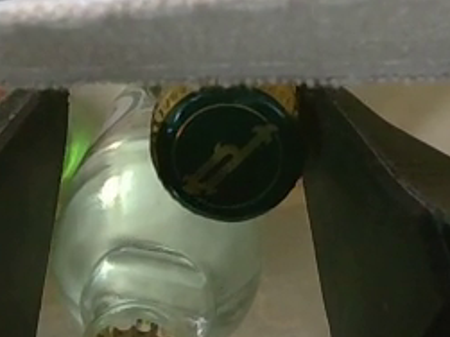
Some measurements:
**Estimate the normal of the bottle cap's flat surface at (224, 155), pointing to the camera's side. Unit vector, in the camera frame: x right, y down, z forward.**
[0.02, 0.40, -0.92]

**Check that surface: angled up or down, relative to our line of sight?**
Down

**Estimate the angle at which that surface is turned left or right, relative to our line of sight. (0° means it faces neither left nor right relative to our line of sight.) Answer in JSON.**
{"direction": "right", "degrees": 1}

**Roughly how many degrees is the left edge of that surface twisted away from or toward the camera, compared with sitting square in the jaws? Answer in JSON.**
{"direction": "away", "degrees": 2}

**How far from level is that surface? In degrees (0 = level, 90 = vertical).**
1°

